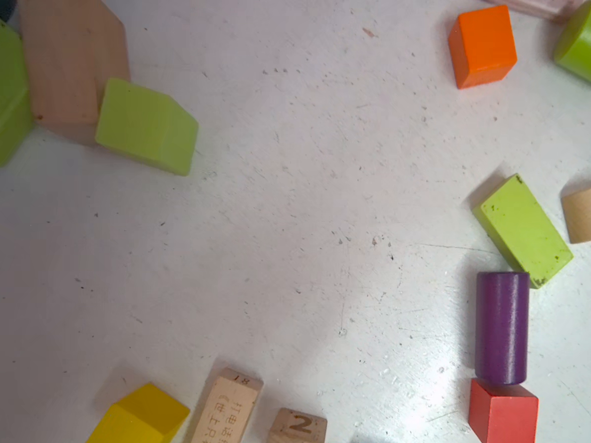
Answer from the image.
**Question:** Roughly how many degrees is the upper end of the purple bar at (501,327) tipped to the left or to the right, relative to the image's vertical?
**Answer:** right by 2 degrees

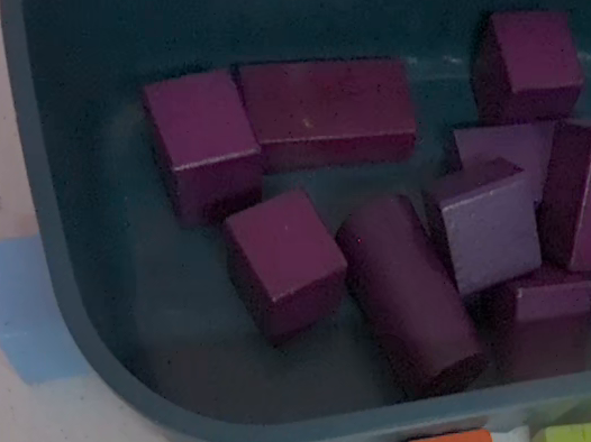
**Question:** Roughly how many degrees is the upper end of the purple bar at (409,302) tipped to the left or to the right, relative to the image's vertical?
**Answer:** left by 25 degrees

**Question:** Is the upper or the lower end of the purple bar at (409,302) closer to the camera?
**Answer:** lower

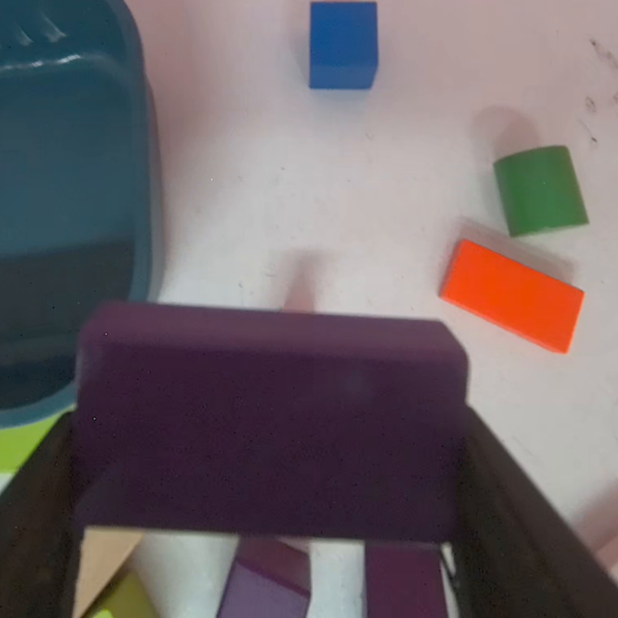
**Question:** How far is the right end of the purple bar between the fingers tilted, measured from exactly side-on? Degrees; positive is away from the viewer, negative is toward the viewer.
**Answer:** 5

